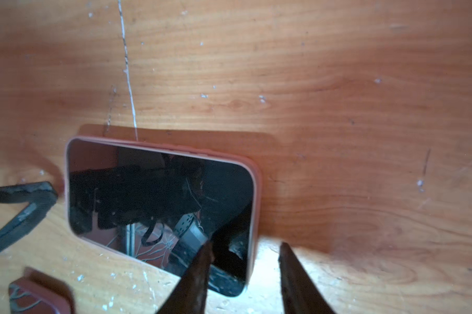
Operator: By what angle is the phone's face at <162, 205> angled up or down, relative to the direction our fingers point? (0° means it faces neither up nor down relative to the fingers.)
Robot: 22° up
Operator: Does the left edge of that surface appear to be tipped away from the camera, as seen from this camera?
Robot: Yes
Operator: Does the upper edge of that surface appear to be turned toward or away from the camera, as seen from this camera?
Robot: Toward
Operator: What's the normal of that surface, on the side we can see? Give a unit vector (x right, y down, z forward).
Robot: x=-0.30, y=0.10, z=-0.95
